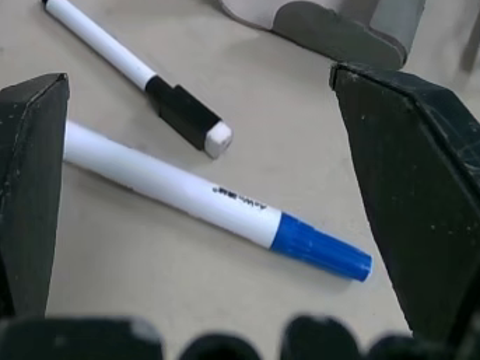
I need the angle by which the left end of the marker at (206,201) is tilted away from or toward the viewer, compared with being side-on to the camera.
0 deg
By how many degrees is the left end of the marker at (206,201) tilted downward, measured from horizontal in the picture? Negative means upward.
-23
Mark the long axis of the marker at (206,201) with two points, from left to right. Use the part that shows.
(60,138) and (370,271)
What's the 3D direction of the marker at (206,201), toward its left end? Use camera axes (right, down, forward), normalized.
[-0.93, -0.36, -0.04]
